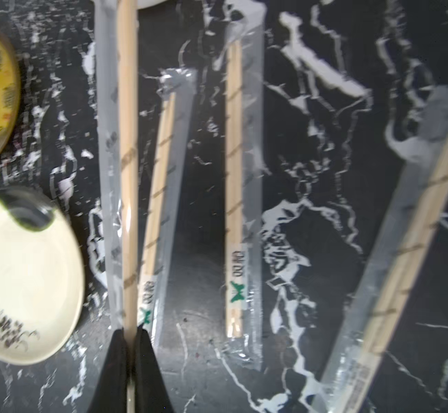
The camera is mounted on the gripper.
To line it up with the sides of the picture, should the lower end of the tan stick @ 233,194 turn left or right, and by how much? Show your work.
Ends: lower 234,338; upper 232,41
Result: 0 deg
